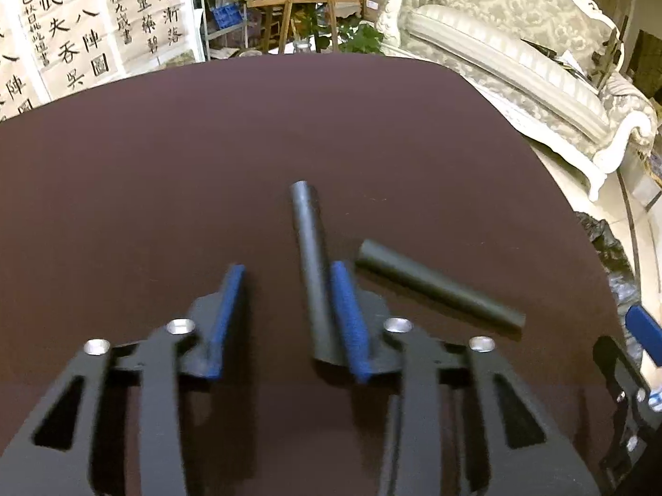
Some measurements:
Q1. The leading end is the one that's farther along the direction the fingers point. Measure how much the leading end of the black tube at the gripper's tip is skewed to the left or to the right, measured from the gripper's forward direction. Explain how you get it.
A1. Ends: upper column 302, row 180; lower column 328, row 367
Axis, lower to upper (right, down, forward): x=-0.16, y=-0.86, z=0.48
Fingers: x=-0.15, y=-0.42, z=0.90
Result: 5° to the left

